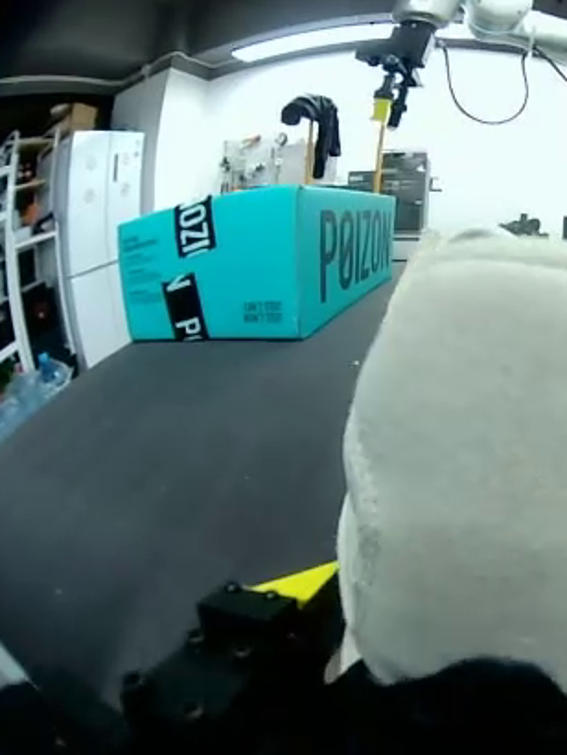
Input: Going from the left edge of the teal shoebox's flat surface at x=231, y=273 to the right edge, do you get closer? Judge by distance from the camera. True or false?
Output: true
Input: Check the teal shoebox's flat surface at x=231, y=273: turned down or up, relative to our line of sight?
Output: down
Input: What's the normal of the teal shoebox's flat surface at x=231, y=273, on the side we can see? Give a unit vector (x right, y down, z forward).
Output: (-0.43, 0.42, -0.80)
